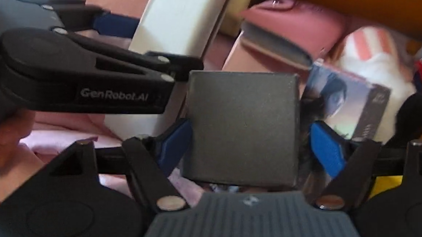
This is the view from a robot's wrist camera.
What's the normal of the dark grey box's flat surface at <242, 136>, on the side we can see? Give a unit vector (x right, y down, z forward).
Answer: (-0.23, -0.15, -0.96)
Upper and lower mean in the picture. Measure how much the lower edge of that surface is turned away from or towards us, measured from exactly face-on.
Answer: 5 deg towards
